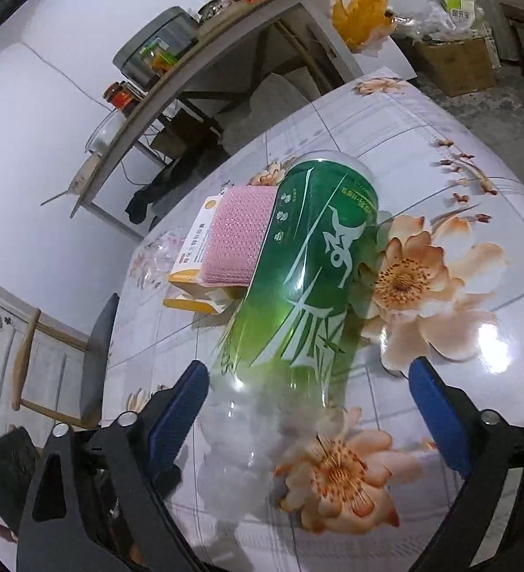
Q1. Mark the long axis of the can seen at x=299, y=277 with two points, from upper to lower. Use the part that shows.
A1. x=338, y=152 and x=262, y=403

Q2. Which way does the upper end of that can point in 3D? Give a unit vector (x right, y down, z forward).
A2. (0.31, -0.93, 0.22)

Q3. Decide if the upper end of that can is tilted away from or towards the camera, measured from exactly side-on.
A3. away

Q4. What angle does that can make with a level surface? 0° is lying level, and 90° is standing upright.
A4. 4 deg

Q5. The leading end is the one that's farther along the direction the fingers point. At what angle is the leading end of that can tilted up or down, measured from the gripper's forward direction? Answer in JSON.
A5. {"direction": "up", "degrees": 60}

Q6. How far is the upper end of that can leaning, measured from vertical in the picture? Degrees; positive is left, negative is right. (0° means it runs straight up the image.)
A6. -17

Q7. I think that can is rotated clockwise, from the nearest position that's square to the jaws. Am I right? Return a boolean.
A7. true

